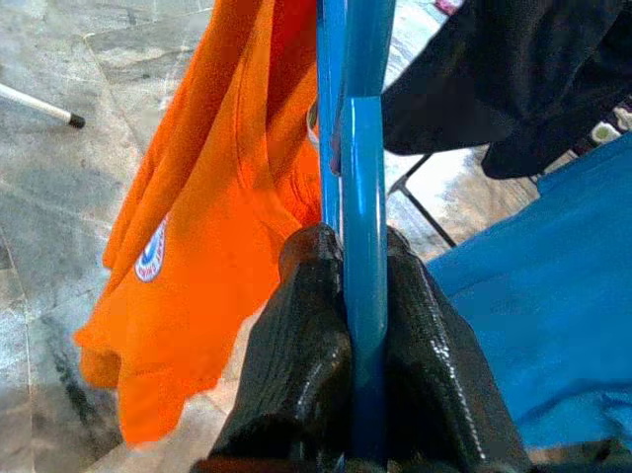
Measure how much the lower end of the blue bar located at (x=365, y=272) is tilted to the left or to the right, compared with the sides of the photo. Right by 2 degrees.
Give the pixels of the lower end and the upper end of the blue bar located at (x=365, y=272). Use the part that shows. (x=371, y=463) and (x=360, y=97)
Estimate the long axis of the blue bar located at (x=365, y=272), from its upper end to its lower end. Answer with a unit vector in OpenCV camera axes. [0.03, 1.00, -0.01]
